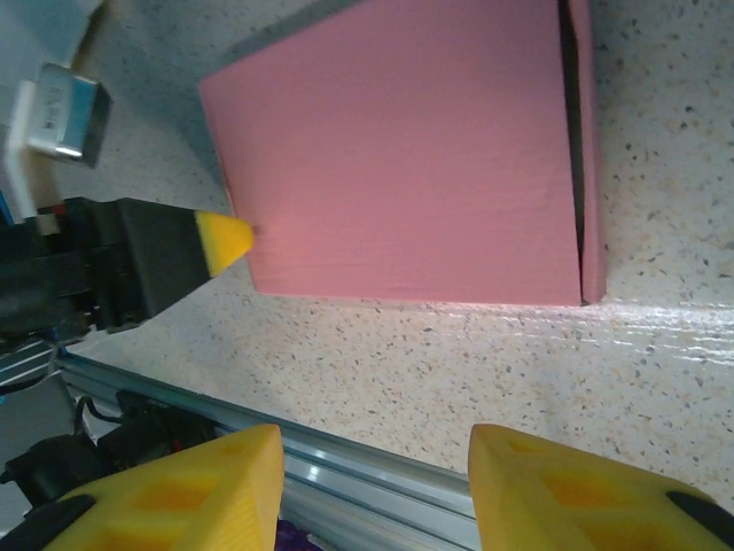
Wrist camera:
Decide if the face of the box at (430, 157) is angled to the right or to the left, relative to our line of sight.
Left

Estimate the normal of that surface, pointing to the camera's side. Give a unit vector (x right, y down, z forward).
(-0.57, 0.32, -0.76)

